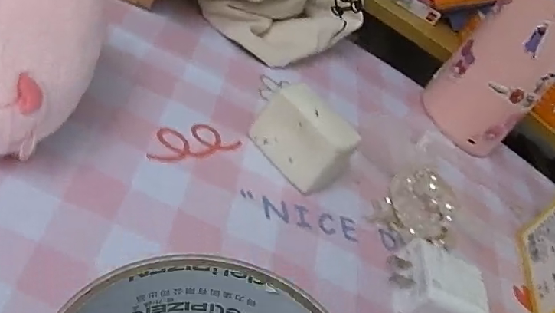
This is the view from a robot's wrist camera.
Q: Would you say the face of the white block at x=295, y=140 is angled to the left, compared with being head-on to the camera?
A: Yes
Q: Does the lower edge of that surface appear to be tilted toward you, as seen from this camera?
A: No
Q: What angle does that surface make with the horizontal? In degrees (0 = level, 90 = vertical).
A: 87 deg
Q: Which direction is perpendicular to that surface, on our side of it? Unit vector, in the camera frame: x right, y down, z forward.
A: x=-0.55, y=0.22, z=-0.81
